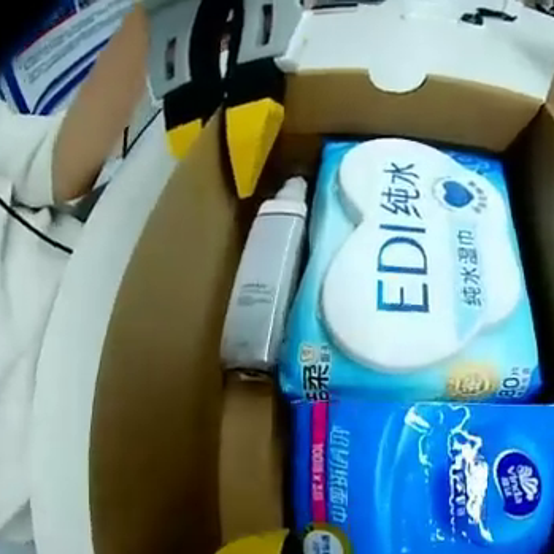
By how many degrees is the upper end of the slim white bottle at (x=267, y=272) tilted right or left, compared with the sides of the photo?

right by 15°

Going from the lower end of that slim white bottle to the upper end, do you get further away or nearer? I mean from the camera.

further away

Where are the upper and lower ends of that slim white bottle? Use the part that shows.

(x=298, y=176) and (x=245, y=372)

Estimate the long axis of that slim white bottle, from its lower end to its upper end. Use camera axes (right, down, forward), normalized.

[0.19, -0.85, 0.50]

